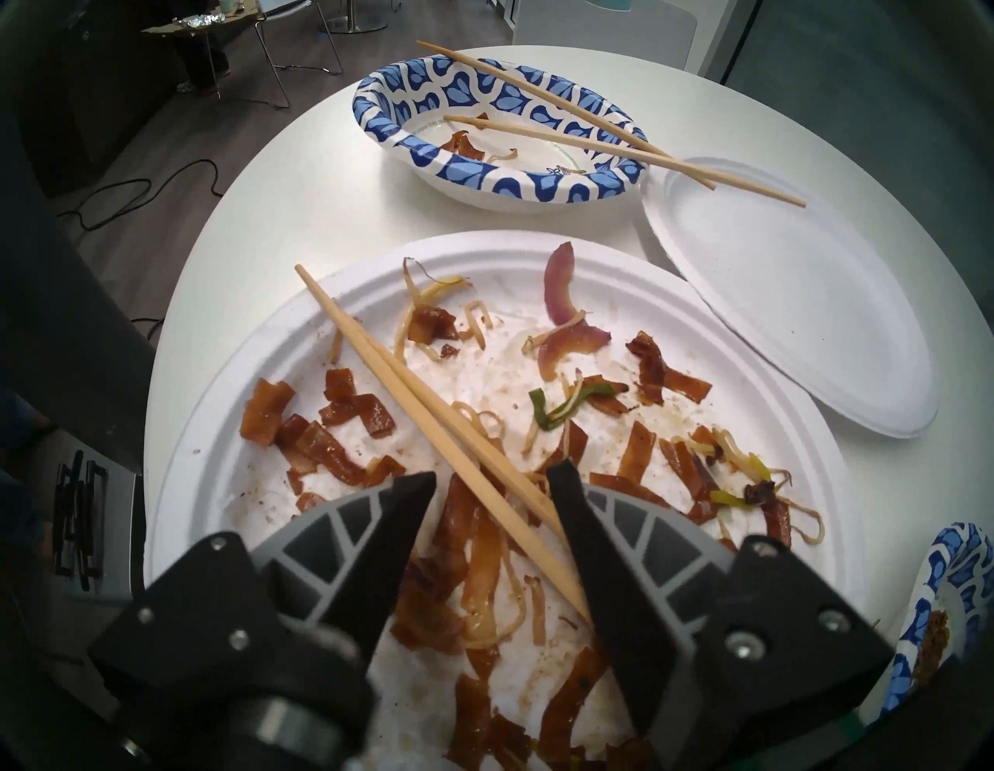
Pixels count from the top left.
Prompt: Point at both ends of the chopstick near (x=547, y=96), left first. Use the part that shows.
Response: (x=416, y=41) and (x=668, y=160)

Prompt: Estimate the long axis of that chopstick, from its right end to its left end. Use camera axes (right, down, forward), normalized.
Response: [-0.75, -0.62, 0.21]

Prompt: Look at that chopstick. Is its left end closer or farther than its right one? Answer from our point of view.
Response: farther

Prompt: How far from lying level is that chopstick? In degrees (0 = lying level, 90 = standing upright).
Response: 1°

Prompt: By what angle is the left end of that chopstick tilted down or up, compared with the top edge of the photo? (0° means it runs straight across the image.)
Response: 25° up

